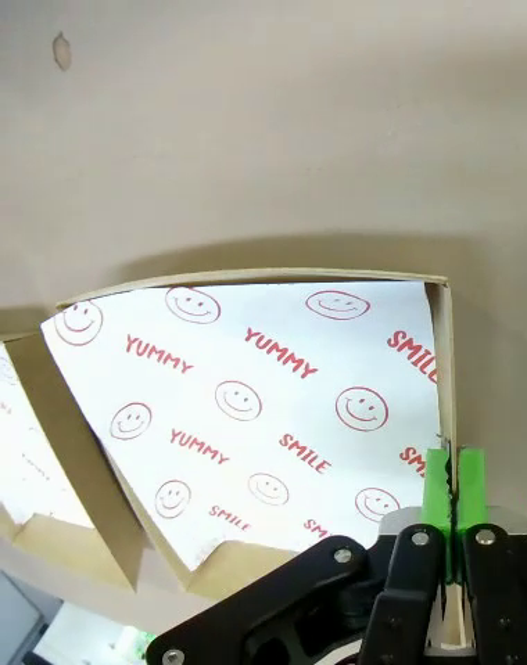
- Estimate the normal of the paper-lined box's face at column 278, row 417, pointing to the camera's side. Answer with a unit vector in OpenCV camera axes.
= [-0.40, 0.46, -0.79]
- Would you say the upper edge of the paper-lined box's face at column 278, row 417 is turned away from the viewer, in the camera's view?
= no
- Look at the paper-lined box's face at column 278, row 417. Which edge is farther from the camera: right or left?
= the left edge
